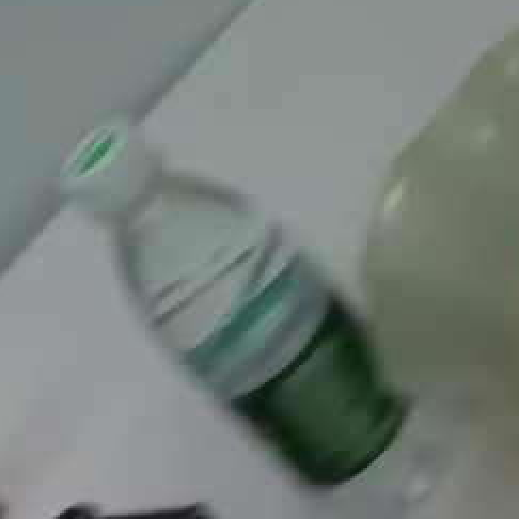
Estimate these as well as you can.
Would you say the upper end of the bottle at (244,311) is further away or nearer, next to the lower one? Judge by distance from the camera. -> Nearer.
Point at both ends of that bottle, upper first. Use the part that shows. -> (85,138) and (418,500)
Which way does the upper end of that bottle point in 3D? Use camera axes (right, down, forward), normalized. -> [-0.64, -0.69, -0.34]
